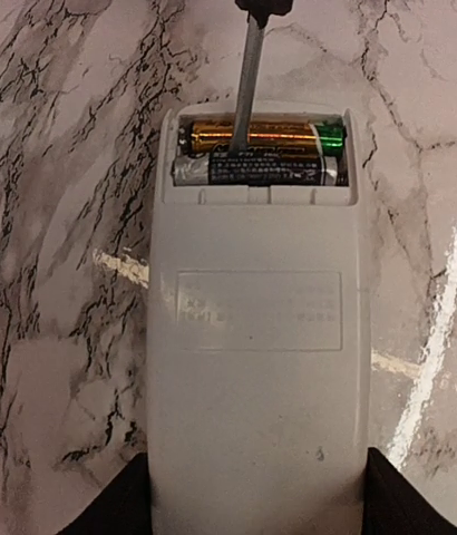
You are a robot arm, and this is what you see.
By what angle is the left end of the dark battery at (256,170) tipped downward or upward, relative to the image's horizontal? 0°
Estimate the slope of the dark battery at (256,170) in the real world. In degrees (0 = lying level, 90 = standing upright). 1°
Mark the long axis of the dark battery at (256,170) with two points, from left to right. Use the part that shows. (173,171) and (339,171)
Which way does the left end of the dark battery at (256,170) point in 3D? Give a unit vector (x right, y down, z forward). (-1.00, 0.00, 0.08)
